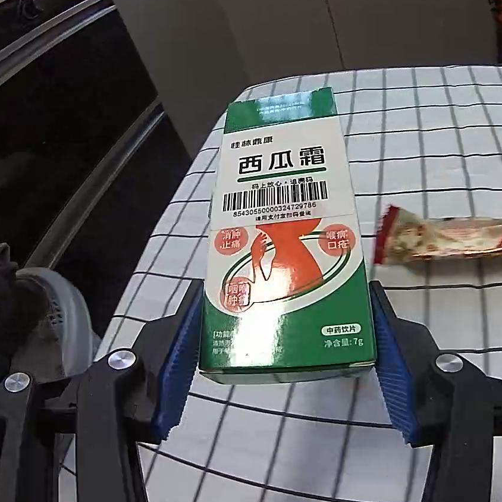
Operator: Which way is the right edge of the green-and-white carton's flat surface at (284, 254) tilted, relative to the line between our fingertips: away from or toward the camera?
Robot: Toward the camera
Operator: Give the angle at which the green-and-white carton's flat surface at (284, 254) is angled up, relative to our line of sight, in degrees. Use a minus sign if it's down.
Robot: 28
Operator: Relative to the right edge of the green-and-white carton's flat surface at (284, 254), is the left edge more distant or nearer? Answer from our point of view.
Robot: More distant
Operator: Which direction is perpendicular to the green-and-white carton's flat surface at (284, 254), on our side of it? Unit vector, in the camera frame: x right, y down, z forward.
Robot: (-0.23, -0.47, -0.85)
